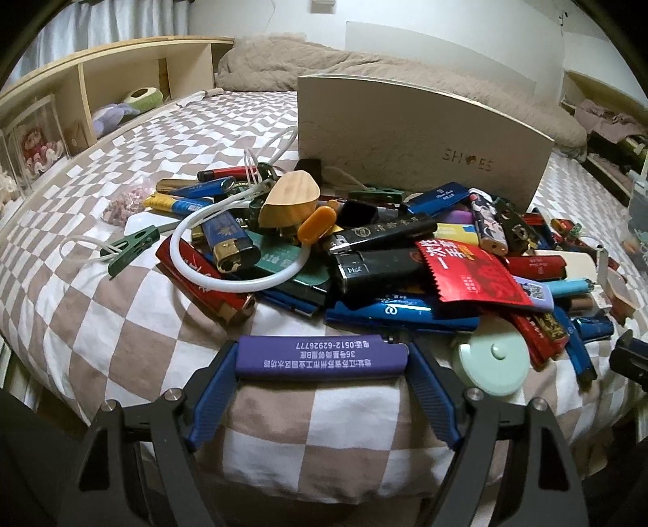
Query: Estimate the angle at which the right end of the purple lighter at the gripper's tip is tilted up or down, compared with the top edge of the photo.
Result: 0°
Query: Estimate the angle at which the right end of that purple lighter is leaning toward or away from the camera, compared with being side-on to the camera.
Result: away from the camera by 1°
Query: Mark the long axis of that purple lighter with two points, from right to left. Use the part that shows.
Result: (408,356) and (236,355)
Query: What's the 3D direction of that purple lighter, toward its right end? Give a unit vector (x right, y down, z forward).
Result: (1.00, 0.01, 0.02)
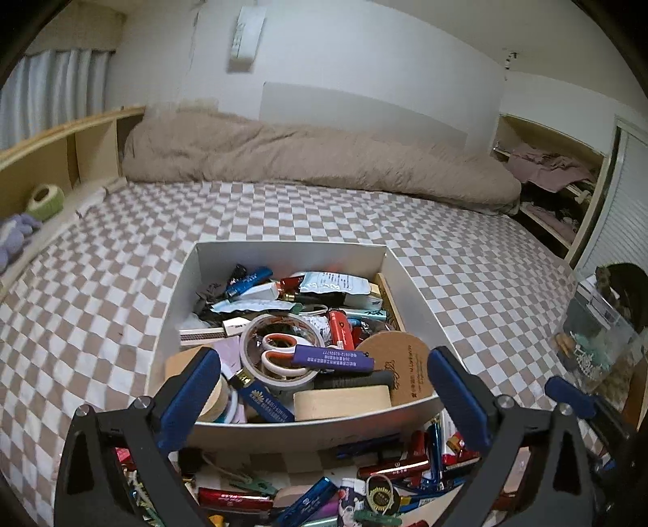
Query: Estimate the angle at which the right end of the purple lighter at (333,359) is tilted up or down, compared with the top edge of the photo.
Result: down by 7°
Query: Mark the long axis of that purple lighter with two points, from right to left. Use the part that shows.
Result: (374,363) and (292,354)
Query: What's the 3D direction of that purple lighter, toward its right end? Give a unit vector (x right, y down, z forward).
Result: (0.99, 0.11, -0.06)
